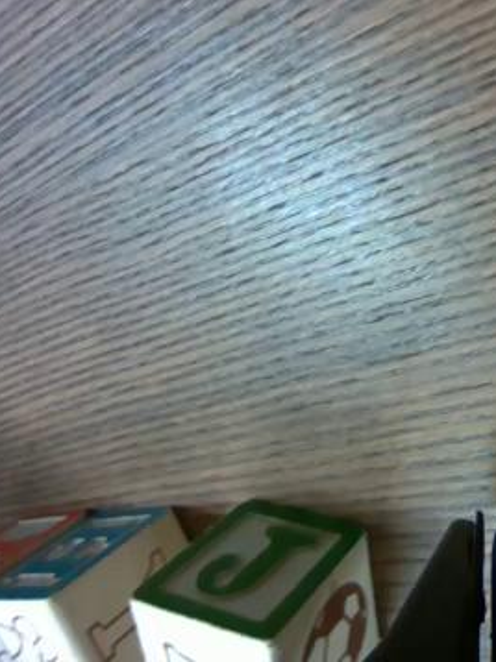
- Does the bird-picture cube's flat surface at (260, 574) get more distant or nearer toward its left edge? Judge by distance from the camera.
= more distant
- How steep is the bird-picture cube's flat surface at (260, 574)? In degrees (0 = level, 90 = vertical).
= 90 degrees
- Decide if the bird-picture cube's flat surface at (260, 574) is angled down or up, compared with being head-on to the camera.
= up
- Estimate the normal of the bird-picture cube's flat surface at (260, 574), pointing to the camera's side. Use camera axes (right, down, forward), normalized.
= (-0.16, -0.94, -0.29)
